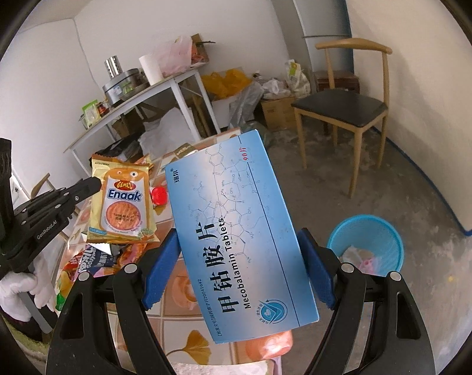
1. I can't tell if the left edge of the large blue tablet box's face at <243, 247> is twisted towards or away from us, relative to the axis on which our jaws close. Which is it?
away from us
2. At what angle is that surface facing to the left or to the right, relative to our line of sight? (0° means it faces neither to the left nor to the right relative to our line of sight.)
to the left by 10 deg
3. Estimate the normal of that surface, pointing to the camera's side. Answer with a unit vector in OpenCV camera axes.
x=-0.21, y=-0.26, z=-0.94
